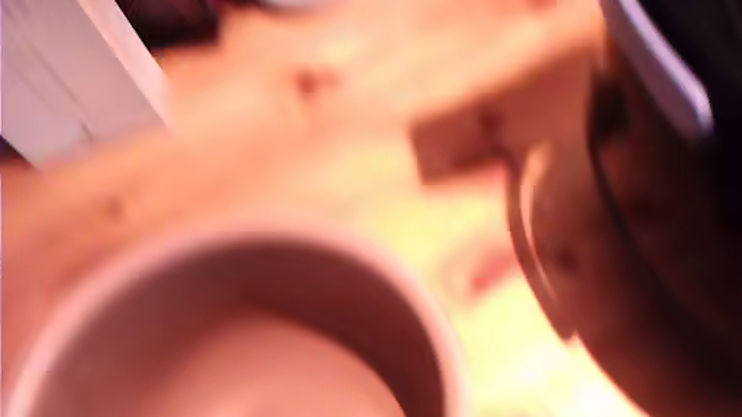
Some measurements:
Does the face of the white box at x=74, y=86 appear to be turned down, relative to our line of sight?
yes
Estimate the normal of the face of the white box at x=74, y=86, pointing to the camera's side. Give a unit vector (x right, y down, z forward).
[0.27, 0.80, -0.54]
